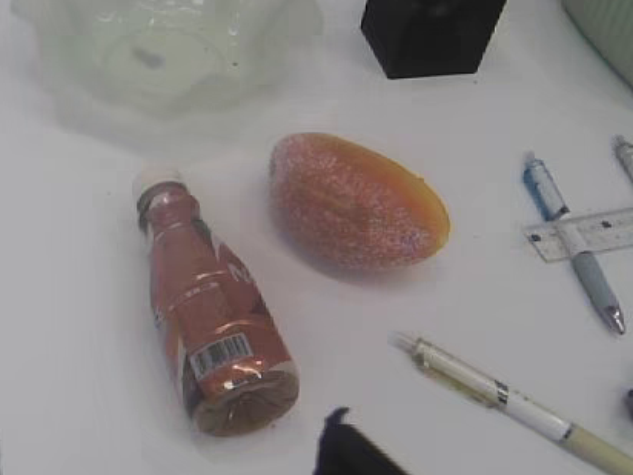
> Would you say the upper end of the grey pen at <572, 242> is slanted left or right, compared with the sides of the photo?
left
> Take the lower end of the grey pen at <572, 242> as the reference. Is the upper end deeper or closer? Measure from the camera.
deeper
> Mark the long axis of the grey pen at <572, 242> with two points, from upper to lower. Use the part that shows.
<524, 155> and <623, 334>
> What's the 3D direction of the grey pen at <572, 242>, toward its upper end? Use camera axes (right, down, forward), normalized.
[-0.19, -0.73, 0.65]
